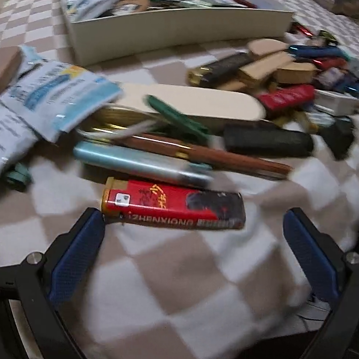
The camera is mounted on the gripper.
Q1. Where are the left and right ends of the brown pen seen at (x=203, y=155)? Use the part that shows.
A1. (x=115, y=135) and (x=290, y=174)

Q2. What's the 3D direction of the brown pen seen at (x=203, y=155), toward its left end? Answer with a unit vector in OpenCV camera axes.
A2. x=-0.98, y=-0.21, z=-0.07

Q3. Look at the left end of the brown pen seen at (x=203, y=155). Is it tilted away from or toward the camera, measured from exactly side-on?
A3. toward the camera

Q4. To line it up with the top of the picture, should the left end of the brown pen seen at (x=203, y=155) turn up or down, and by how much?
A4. turn it 13 degrees down

